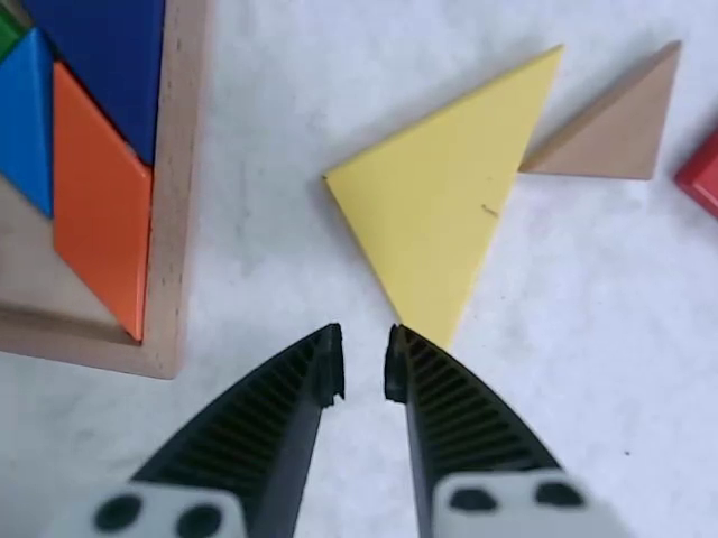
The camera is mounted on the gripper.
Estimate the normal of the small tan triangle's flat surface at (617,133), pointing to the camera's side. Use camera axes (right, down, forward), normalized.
(-0.01, 0.29, -0.96)
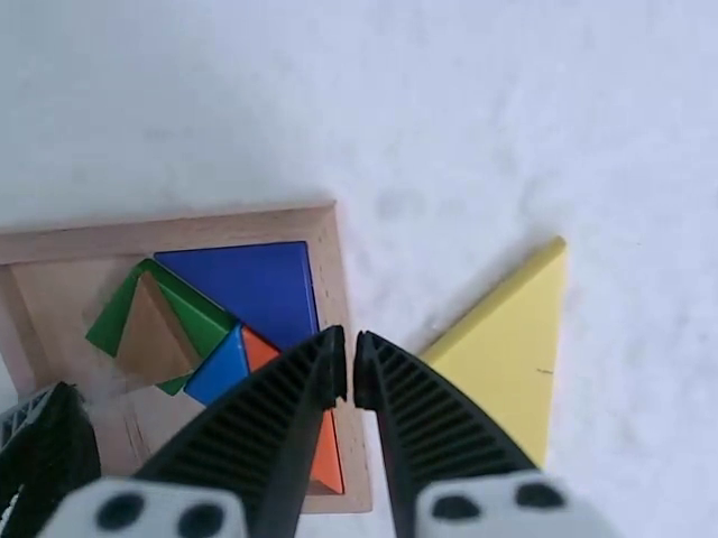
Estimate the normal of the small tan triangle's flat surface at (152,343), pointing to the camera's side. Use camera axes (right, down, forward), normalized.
(-0.15, 0.39, -0.91)
